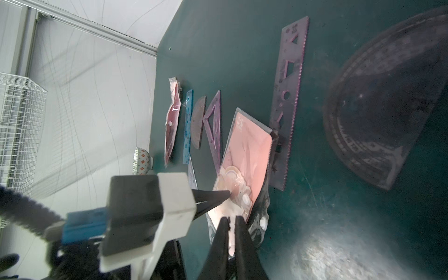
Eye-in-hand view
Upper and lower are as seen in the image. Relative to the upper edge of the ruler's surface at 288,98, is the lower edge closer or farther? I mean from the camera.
closer
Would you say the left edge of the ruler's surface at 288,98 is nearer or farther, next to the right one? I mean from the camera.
farther
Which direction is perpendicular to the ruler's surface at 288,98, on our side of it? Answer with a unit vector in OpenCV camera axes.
x=-0.80, y=-0.10, z=-0.59
